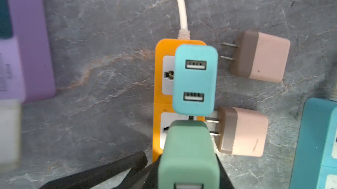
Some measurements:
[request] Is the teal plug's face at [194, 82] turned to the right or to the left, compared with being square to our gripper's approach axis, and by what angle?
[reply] To the left by 2 degrees
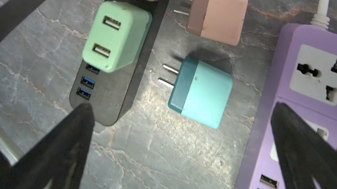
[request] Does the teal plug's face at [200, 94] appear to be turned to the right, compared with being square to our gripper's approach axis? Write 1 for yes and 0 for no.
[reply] 0
